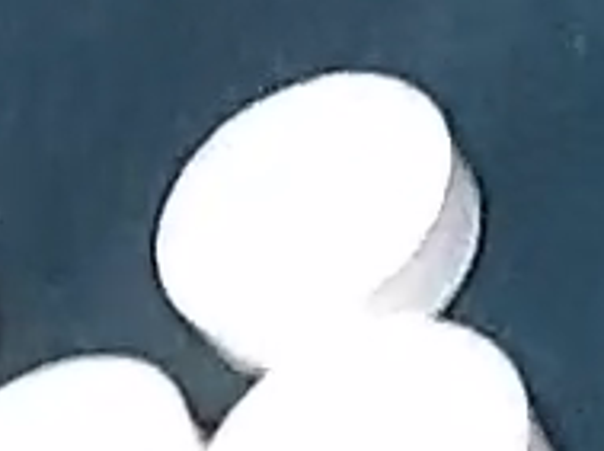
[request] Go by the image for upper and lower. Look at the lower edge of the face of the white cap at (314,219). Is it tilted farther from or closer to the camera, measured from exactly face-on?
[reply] closer to the camera
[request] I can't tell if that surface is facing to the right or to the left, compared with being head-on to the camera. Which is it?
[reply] to the left
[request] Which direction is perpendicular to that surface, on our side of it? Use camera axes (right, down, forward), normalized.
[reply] (-0.43, -0.53, -0.73)
